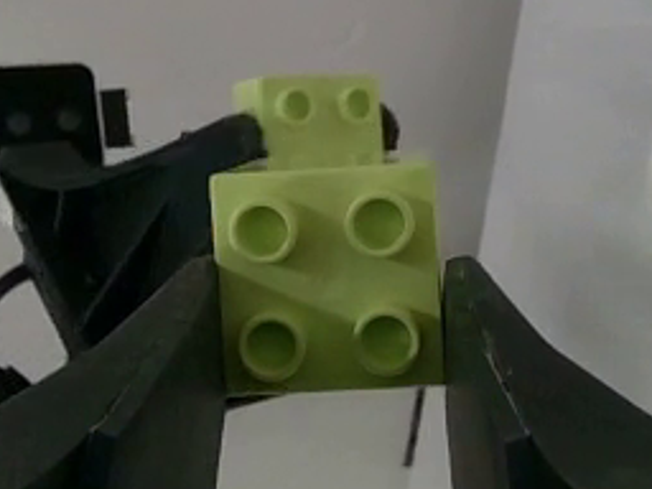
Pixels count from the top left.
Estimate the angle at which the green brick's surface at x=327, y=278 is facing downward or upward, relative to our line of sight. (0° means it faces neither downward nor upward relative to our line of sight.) 2 deg downward.
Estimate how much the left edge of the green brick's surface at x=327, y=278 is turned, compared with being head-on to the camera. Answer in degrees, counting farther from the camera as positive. 4
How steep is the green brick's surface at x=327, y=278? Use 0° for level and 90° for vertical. 78 deg.
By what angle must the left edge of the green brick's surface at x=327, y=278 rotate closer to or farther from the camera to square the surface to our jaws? Turn it 1 deg closer to the camera.
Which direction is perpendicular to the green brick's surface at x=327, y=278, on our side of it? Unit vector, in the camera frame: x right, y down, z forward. x=-0.07, y=0.00, z=-1.00
